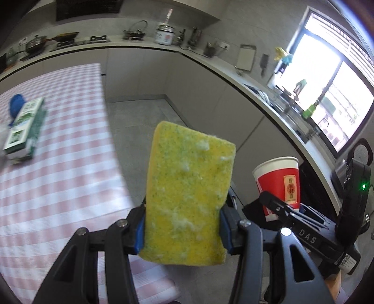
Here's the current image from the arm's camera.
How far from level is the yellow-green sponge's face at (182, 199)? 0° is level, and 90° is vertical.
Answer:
27 degrees
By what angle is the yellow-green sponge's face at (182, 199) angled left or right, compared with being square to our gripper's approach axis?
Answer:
right by 15 degrees
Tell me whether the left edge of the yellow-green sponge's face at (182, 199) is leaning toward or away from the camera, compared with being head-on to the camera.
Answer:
toward
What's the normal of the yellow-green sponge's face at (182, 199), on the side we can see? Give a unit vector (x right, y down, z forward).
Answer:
x=0.28, y=-0.25, z=-0.93
